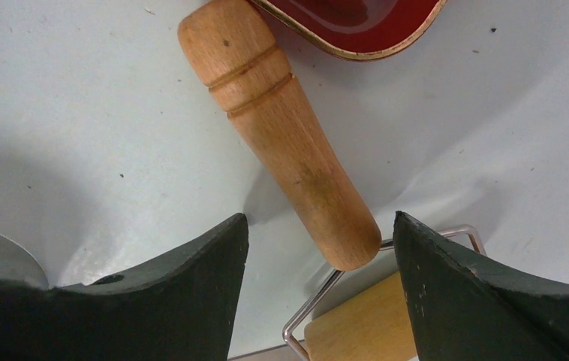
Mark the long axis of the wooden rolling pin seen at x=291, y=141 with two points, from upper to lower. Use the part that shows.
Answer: x=205, y=4 and x=367, y=262
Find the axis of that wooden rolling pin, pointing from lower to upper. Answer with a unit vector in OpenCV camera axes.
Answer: (-0.52, -0.77, -0.37)
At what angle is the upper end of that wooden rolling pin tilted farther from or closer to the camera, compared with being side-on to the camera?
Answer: Closer by 21°.
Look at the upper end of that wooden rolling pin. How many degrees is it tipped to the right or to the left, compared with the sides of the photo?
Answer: Left by 32°.
